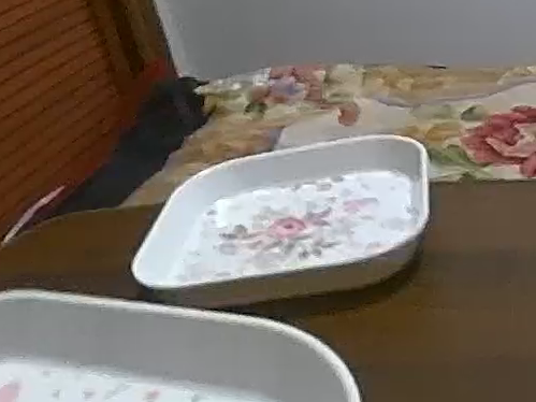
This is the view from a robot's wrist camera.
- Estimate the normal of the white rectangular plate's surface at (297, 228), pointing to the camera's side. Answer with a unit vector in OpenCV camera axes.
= x=-0.26, y=-0.88, z=-0.40
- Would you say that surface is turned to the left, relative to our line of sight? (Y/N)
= Y
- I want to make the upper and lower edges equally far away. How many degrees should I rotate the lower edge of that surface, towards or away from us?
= Turn it away from us by 63 degrees.
